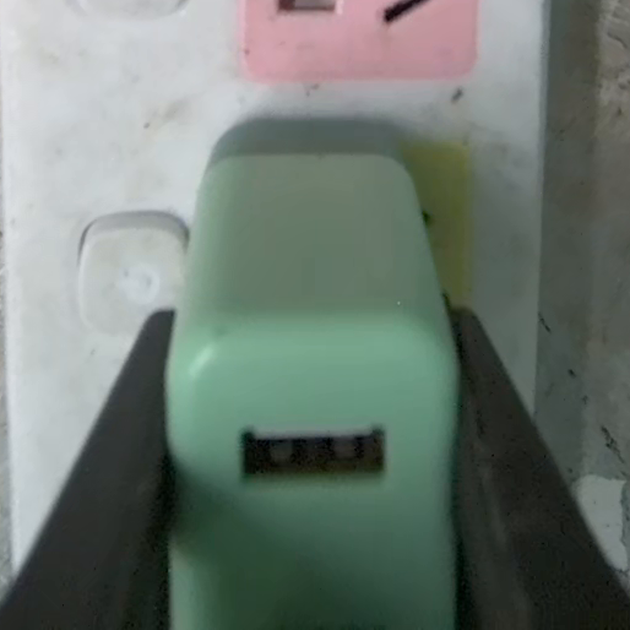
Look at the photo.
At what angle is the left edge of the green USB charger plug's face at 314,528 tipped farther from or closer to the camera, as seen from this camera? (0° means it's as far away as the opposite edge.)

Closer by 2°.

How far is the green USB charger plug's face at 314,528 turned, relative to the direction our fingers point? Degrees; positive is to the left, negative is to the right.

-1

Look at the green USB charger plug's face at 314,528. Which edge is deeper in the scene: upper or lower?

Lower.

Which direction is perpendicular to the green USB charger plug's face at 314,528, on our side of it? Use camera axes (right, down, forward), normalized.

x=0.03, y=0.49, z=-0.87

